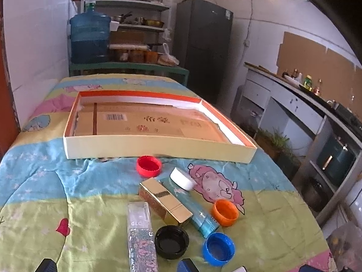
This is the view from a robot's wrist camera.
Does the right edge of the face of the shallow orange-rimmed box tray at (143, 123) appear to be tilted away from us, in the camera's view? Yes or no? yes
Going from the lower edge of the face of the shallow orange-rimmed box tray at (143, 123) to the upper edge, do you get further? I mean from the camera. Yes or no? yes
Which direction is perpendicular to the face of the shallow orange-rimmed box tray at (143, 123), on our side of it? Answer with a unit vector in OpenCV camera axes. (0.23, -0.89, -0.39)
